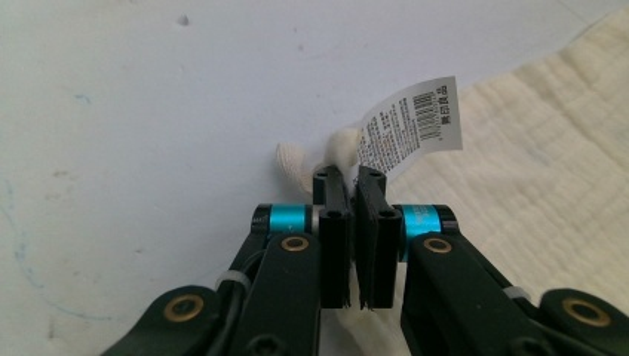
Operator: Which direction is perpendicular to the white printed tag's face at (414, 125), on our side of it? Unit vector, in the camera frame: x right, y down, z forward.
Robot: (0.11, 0.01, -0.99)
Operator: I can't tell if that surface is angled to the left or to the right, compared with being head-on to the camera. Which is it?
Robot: right
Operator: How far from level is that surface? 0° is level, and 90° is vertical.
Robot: 26 deg
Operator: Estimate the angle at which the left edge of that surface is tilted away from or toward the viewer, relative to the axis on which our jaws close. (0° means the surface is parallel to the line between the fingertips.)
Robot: toward by 6 deg
